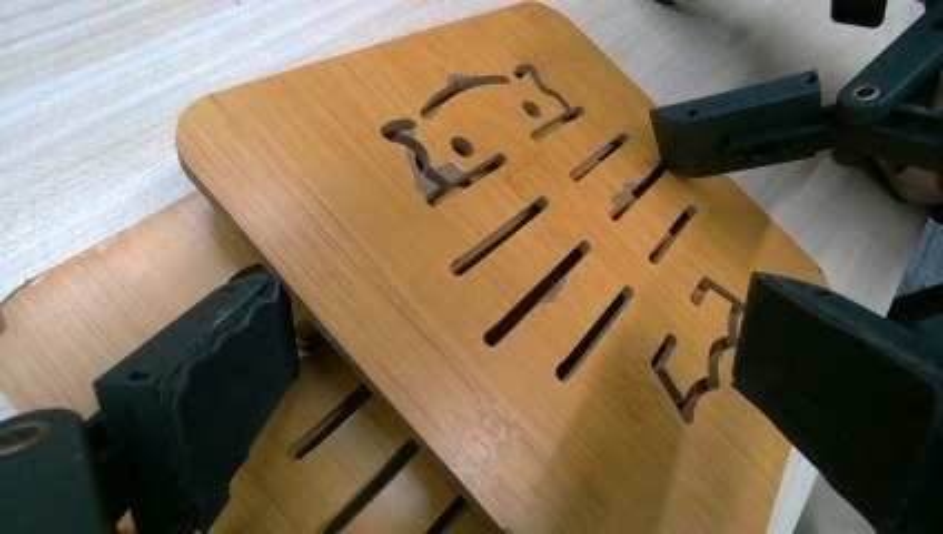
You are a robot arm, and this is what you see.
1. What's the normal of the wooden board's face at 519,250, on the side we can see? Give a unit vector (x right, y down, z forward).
(0.39, -0.45, -0.80)
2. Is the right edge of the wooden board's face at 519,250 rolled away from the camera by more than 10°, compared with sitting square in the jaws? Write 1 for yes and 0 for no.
1
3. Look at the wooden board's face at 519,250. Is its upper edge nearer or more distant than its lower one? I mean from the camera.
More distant.
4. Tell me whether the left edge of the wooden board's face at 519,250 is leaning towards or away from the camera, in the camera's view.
Towards.
